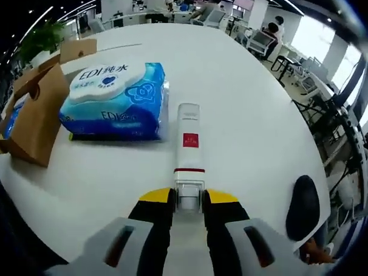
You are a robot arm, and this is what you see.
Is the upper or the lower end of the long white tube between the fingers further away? The upper end.
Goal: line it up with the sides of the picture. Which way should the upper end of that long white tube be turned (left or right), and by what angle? 0°.
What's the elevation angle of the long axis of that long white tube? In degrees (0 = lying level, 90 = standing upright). 1°.
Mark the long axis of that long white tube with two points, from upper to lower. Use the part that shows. [188, 103] and [189, 211]
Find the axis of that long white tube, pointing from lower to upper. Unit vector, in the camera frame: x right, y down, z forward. [0.01, -0.87, 0.49]
